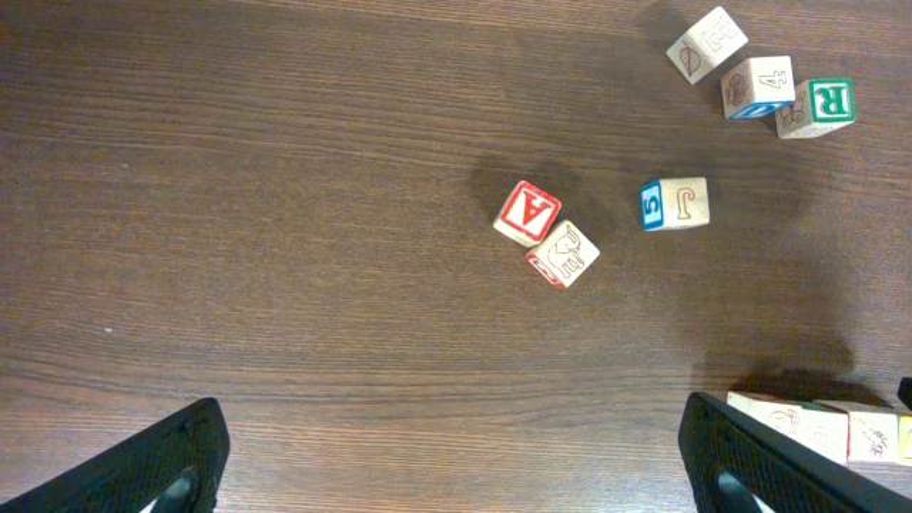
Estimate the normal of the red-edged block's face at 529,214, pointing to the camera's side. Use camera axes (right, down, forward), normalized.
x=0.02, y=-0.06, z=-1.00
